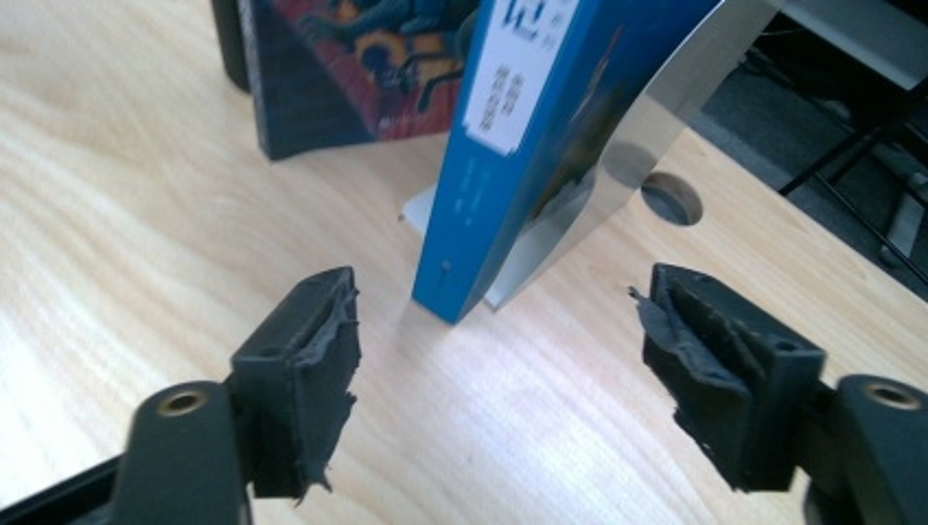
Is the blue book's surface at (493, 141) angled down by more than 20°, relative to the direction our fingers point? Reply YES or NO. YES
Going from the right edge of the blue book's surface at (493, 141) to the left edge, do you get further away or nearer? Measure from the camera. Further away.
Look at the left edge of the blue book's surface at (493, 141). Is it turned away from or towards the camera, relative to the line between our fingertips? Away.
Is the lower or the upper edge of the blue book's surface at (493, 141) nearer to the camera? Upper.
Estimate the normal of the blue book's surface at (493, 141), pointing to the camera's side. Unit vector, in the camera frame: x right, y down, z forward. (-0.43, 0.69, -0.58)
